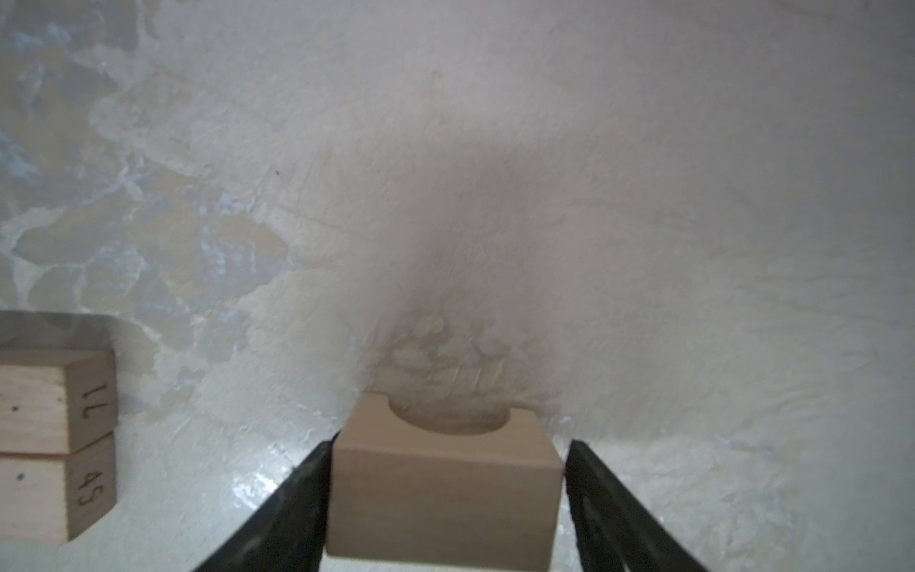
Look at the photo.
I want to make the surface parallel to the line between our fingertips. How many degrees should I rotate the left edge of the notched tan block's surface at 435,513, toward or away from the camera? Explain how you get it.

Normal (right, down, forward): x=0.04, y=0.06, z=-1.00
Line between the fingertips: x=1.00, y=0.00, z=0.03
Result: turn it 1° away from the camera

